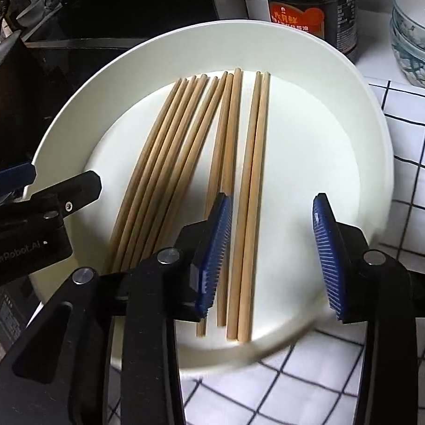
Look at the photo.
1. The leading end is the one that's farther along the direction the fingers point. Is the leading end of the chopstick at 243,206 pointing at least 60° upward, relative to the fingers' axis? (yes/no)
no
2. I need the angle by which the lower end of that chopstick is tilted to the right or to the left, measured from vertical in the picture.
6° to the left
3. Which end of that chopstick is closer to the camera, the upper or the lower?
the lower end
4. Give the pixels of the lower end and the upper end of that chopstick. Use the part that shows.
230,340 and 259,71
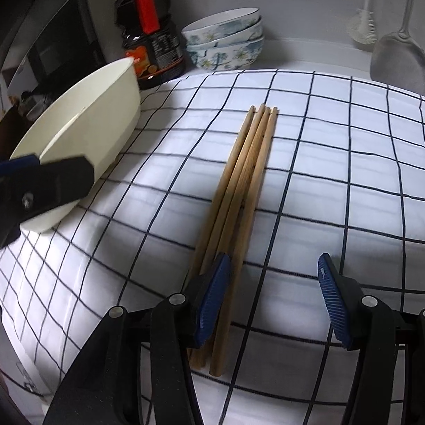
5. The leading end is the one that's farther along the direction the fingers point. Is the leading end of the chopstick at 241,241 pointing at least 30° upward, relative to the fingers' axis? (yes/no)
yes
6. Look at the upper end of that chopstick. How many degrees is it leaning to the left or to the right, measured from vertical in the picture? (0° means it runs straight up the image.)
13° to the right
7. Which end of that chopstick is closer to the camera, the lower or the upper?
the lower end
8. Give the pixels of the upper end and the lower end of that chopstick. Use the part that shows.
275,107 and 214,376
